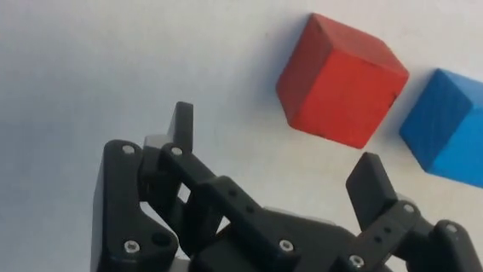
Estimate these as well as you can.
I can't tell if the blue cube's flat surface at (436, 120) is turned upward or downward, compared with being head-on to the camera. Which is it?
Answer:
Up
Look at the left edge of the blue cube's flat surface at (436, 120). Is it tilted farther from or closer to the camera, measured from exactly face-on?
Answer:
Farther
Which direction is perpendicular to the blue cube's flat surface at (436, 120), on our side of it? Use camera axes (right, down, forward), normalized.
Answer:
(-0.93, -0.23, -0.29)
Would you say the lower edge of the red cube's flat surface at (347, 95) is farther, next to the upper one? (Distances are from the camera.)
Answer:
Yes
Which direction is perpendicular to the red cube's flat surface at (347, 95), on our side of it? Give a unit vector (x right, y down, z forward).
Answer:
(0.07, 0.54, -0.84)
